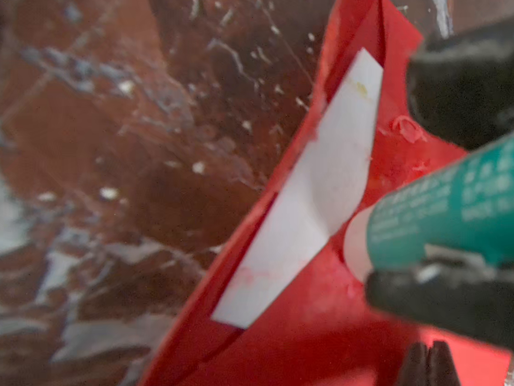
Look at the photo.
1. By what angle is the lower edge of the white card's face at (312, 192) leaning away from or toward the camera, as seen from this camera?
Toward the camera by 1 deg.
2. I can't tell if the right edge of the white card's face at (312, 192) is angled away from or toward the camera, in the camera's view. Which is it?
Away from the camera.
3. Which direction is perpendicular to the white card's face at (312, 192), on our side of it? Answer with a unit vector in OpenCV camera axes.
[0.08, -0.01, -1.00]
